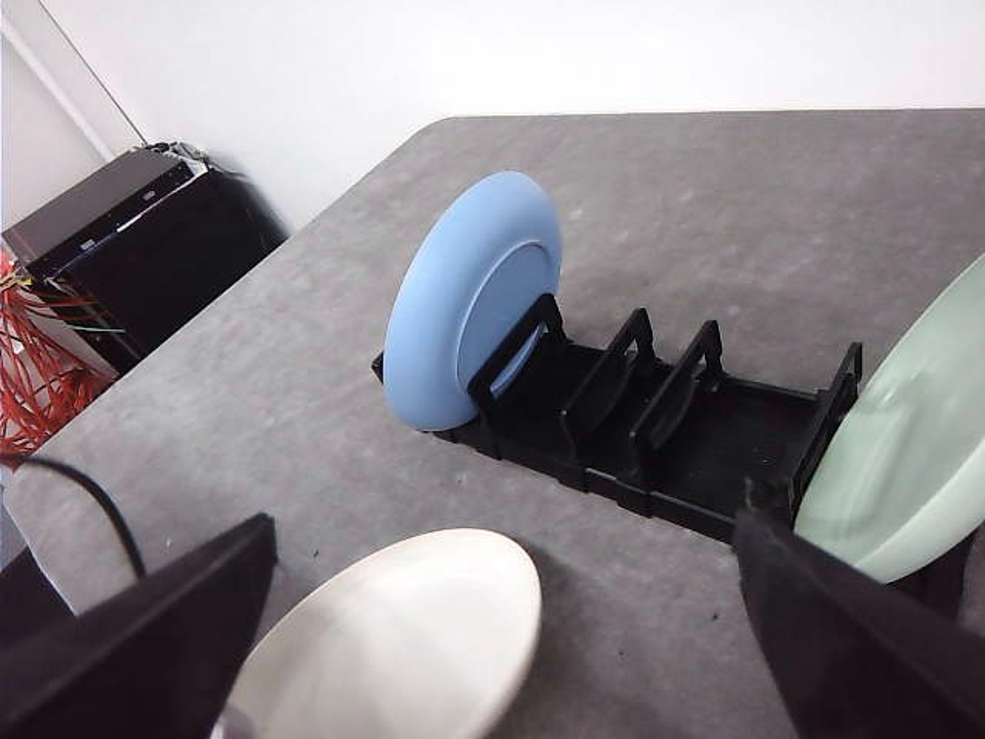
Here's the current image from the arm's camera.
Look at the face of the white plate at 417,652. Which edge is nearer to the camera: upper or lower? Lower.
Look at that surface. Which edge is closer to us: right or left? Right.
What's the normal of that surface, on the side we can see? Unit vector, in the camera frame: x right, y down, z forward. [-0.38, -0.70, -0.61]
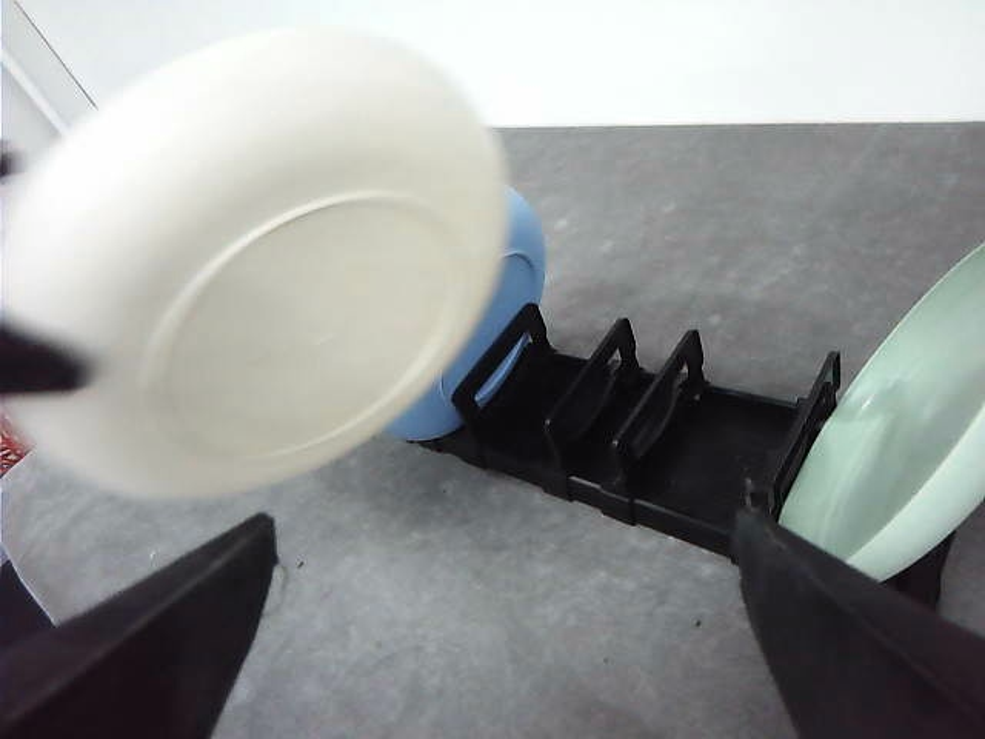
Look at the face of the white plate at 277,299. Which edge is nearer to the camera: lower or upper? Upper.
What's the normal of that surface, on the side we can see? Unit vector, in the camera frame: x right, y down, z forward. [0.60, 0.55, -0.57]
